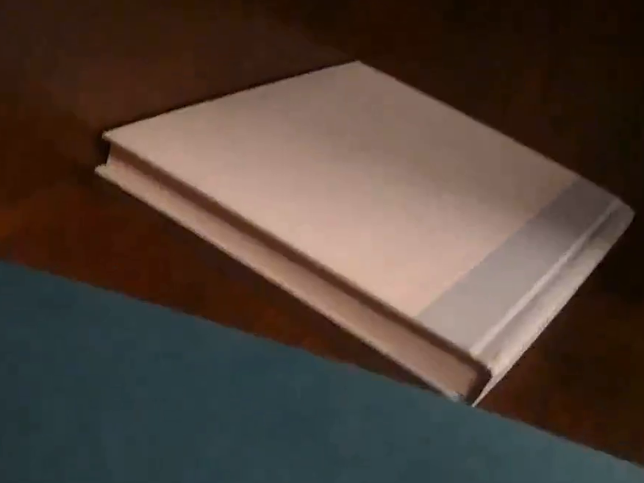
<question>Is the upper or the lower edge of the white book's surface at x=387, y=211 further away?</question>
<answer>the upper edge</answer>
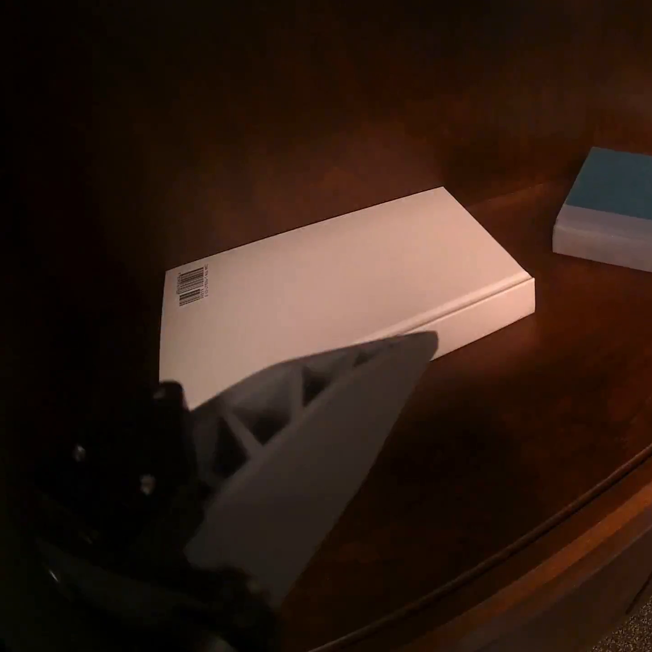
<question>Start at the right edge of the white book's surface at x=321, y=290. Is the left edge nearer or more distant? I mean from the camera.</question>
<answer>more distant</answer>
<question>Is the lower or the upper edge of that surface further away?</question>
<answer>the upper edge</answer>
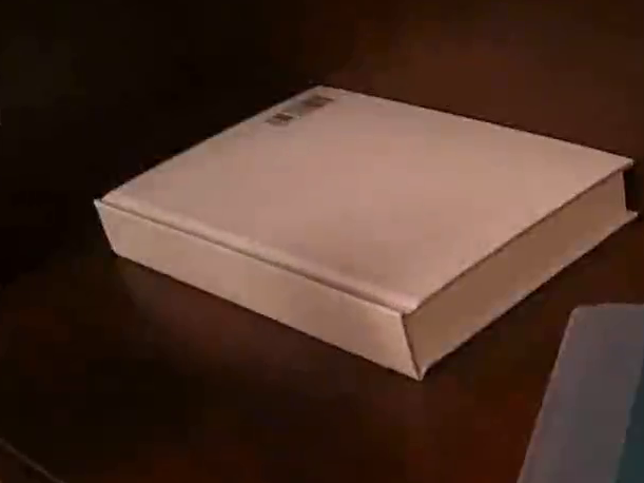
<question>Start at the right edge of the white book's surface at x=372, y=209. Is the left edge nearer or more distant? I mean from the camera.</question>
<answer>more distant</answer>
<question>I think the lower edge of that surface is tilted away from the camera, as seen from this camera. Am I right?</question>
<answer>no</answer>
